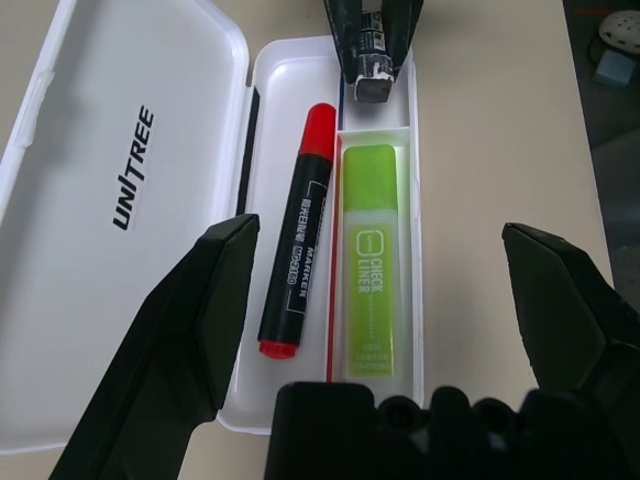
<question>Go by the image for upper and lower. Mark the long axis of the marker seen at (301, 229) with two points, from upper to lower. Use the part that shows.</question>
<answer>(326, 103) and (275, 358)</answer>
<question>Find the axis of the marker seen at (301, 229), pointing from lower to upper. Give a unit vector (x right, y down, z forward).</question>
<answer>(0.17, -0.94, 0.30)</answer>
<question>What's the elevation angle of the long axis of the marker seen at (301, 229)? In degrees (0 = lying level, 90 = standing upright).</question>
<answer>0°</answer>
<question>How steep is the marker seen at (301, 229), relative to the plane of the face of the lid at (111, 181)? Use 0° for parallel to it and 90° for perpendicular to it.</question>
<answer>5°</answer>
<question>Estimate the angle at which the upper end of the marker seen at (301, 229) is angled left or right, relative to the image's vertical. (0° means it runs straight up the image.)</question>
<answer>11° right</answer>
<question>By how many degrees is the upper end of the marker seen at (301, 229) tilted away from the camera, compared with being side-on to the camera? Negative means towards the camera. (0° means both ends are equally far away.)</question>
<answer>20</answer>
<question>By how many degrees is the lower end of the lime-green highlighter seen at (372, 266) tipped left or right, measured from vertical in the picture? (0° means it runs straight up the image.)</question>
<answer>1° right</answer>
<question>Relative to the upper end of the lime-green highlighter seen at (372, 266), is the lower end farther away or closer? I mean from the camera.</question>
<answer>closer</answer>
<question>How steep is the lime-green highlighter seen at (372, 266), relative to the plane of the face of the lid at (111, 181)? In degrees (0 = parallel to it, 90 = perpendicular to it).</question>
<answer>2°</answer>
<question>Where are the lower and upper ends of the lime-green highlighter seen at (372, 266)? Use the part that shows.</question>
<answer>(373, 394) and (370, 145)</answer>
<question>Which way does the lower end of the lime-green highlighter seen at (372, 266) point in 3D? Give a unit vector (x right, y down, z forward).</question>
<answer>(-0.03, 0.95, -0.31)</answer>
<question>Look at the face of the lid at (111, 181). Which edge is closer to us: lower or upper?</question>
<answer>lower</answer>
